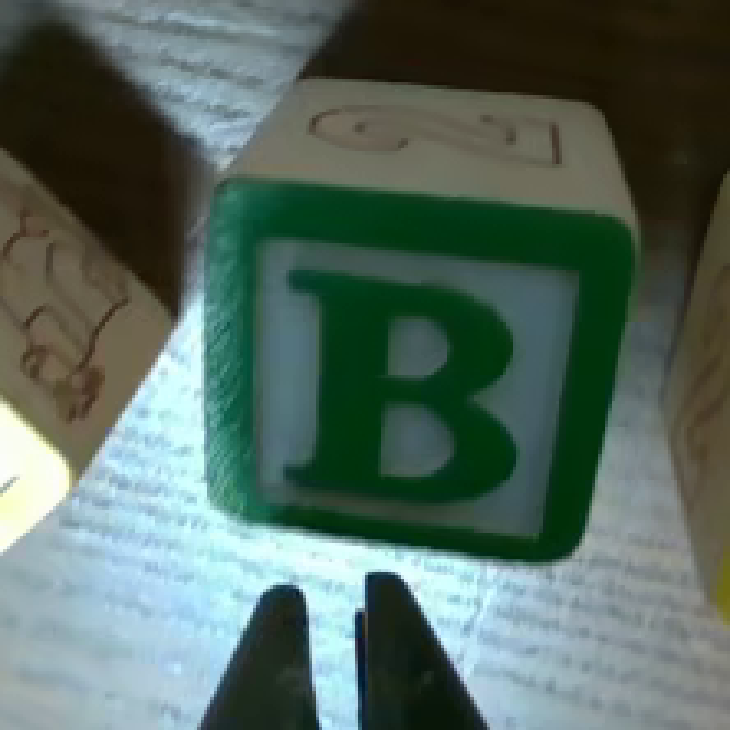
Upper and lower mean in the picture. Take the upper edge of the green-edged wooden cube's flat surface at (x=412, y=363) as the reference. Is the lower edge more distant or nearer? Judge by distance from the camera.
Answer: More distant.
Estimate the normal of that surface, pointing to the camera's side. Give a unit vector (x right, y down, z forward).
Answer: [-0.10, 0.45, -0.89]
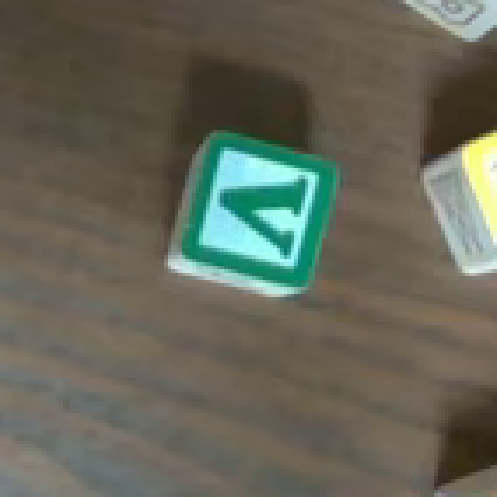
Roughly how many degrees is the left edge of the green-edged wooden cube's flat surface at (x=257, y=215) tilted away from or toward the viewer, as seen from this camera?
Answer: Toward by 9 degrees.
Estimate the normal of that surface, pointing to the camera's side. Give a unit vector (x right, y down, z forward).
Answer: [0.15, -0.11, -0.98]
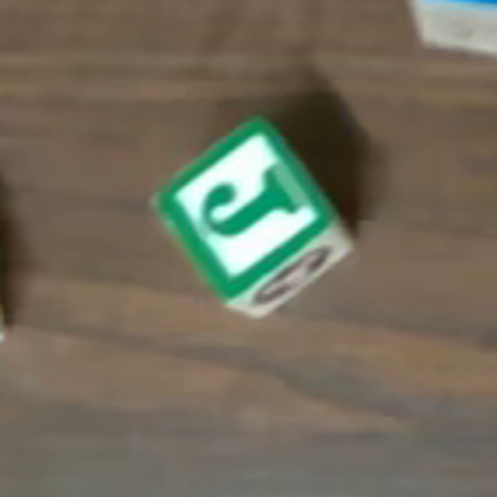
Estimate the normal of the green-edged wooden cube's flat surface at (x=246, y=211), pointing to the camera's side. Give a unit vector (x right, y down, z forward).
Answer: [-0.22, -0.13, -0.97]
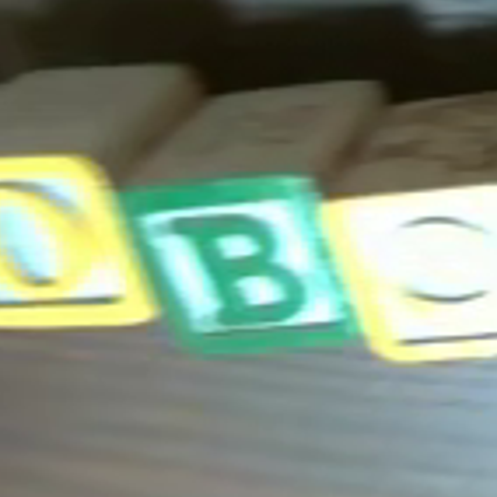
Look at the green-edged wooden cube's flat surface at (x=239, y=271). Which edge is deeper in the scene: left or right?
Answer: Left.
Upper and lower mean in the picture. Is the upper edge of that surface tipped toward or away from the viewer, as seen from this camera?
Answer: Toward.
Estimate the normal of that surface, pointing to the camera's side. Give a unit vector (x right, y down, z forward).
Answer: [-0.42, 0.58, -0.70]
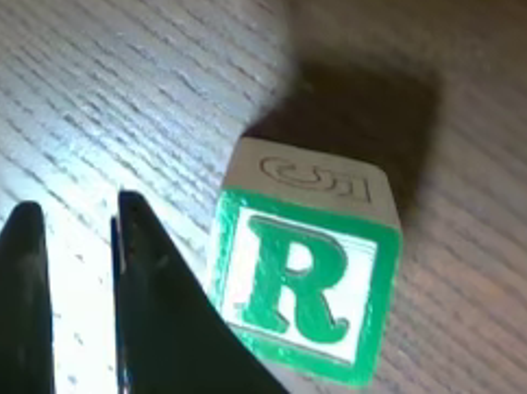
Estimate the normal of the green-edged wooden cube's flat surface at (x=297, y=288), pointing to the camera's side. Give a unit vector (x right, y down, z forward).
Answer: [-0.07, 0.34, -0.94]
